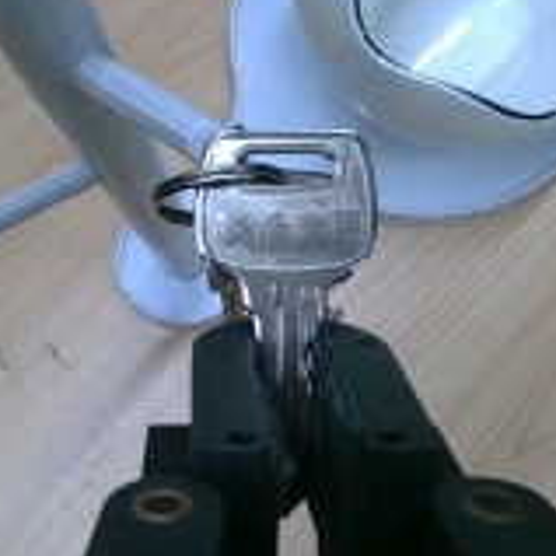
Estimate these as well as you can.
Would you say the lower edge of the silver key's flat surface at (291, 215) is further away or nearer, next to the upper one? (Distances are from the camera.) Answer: nearer
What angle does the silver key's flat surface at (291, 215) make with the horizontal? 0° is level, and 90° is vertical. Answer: 6 degrees
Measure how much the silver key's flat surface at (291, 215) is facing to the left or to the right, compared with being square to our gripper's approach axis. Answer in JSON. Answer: {"direction": "left", "degrees": 2}
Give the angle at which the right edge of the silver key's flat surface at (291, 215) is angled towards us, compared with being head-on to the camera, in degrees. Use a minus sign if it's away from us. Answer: -4
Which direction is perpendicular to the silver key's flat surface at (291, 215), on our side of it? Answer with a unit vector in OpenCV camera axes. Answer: (0.06, -0.13, -0.99)
